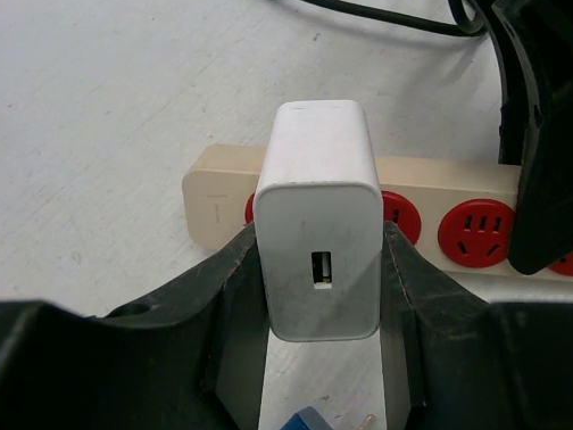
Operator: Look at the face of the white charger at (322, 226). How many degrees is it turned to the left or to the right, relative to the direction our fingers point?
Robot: to the right by 3 degrees
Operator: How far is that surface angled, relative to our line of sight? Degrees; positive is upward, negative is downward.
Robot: -29
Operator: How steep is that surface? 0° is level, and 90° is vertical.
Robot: 48 degrees
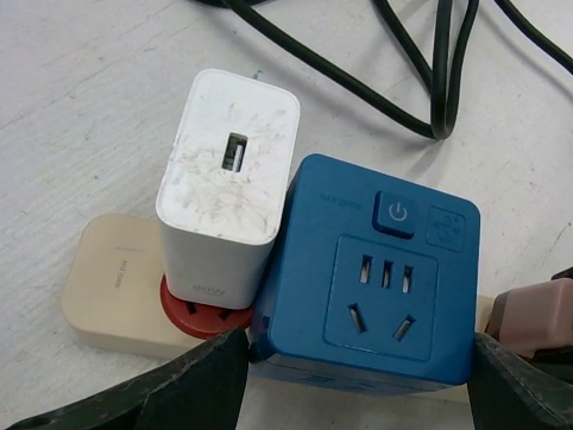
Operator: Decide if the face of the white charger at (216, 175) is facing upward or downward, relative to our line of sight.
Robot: upward
